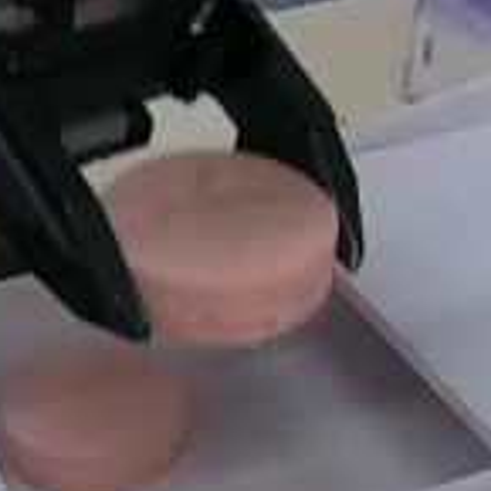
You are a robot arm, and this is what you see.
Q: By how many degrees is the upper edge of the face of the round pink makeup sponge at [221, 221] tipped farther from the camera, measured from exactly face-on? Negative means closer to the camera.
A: 58
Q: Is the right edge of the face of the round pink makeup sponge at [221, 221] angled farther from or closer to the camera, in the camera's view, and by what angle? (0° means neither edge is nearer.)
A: Farther by 1°.
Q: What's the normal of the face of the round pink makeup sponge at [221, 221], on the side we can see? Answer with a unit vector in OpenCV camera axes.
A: [0.02, -0.84, -0.55]
